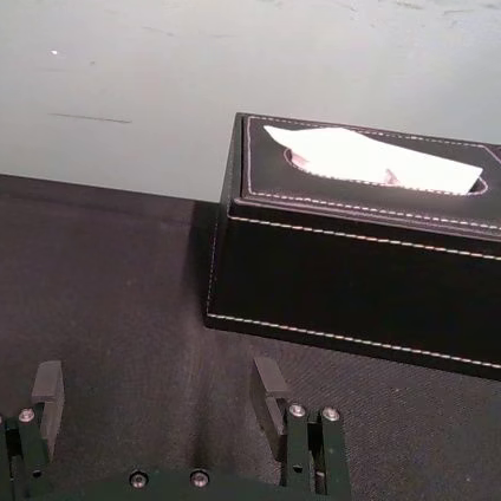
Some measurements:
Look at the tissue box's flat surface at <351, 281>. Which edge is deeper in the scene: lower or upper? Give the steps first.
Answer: Normal (right, down, forward): [0.01, 0.60, -0.80]
Result: Lower
